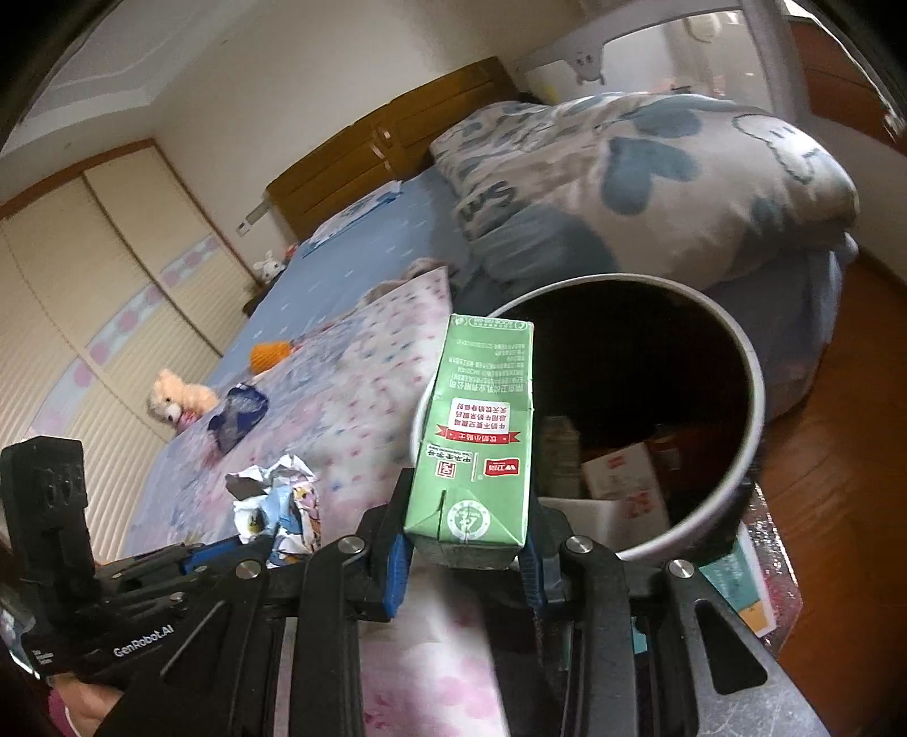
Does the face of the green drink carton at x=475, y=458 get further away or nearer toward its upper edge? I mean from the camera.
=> further away
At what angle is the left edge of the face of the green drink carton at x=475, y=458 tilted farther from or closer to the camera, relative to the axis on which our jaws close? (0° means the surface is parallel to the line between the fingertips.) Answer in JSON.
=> {"direction": "farther", "degrees": 2}
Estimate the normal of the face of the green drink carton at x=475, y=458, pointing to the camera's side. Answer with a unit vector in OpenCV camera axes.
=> (-0.04, -0.66, -0.75)
